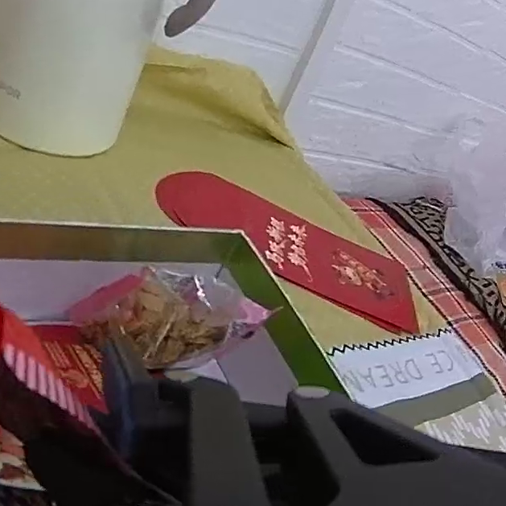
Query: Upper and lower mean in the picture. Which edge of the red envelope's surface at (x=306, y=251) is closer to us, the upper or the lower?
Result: Lower
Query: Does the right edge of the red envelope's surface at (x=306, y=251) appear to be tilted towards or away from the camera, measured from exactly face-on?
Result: Away
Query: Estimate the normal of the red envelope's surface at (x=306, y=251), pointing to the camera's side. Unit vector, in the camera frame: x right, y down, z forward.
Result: x=0.42, y=-0.74, z=-0.52
